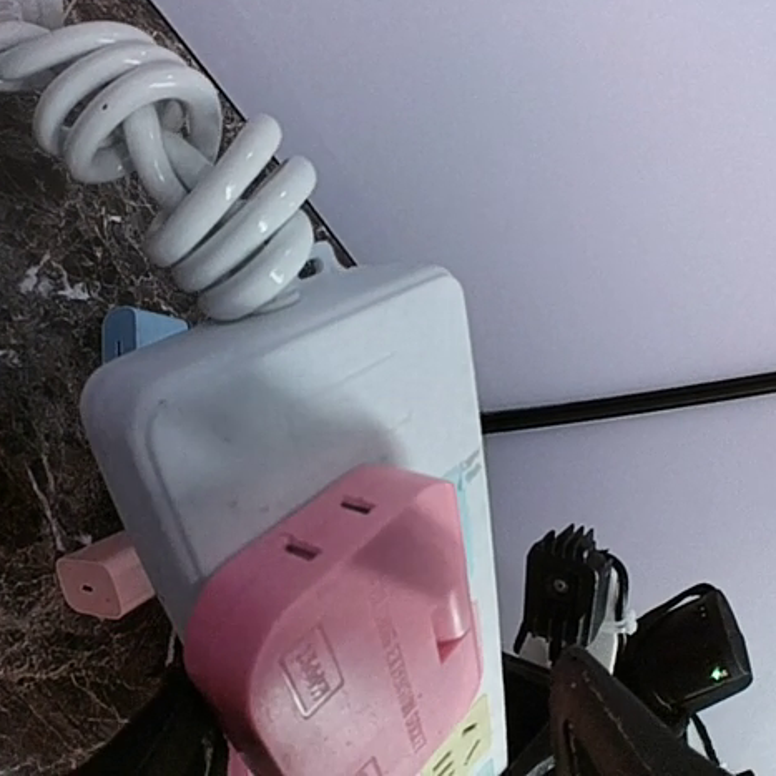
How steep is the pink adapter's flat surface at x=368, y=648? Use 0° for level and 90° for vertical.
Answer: 22°
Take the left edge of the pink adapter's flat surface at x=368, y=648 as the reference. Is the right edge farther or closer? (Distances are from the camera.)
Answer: farther
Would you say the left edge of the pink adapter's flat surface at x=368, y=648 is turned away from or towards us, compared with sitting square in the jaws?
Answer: towards
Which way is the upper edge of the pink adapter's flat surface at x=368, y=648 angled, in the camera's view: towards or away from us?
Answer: towards
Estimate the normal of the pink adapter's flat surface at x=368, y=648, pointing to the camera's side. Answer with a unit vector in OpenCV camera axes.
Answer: [0.77, 0.09, -0.63]
